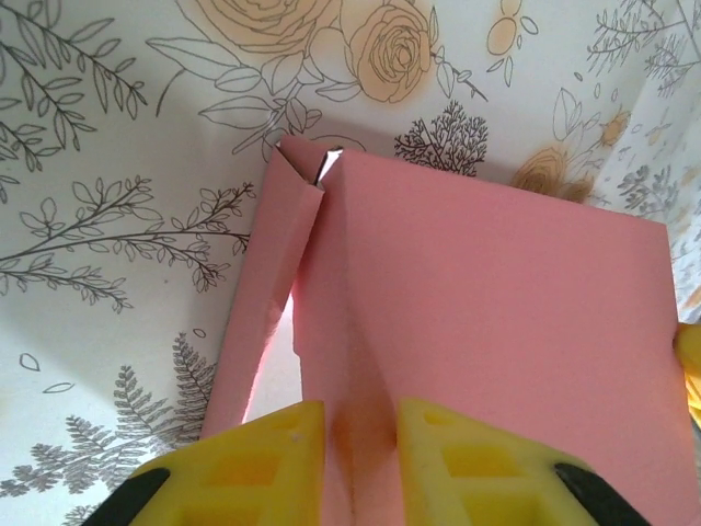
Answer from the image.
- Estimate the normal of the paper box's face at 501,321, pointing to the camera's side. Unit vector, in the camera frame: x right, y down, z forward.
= x=0.55, y=-0.12, z=-0.83
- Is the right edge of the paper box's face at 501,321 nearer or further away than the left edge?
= Further away.
